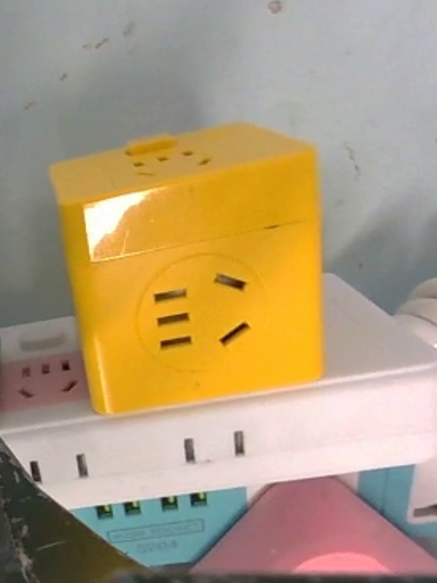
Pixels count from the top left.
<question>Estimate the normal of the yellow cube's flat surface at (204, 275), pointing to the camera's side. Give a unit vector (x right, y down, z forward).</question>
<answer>x=0.27, y=0.31, z=-0.91</answer>
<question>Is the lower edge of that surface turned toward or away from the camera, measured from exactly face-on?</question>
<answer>away</answer>
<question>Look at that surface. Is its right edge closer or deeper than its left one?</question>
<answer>deeper</answer>
